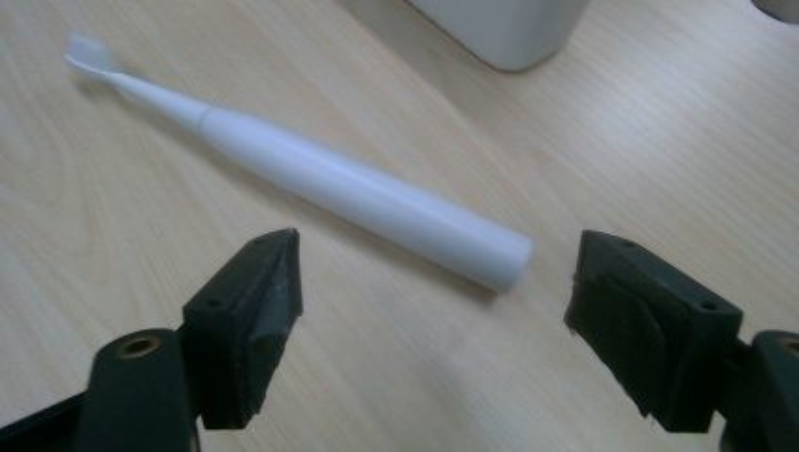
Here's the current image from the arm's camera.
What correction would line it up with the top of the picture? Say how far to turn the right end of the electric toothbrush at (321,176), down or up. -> Turn it up by 25 degrees
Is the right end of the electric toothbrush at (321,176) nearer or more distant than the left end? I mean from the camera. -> Nearer
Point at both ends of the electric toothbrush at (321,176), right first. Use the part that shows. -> (522,272) and (64,53)
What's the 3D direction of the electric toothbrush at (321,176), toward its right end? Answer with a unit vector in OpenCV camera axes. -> x=0.89, y=0.43, z=-0.12
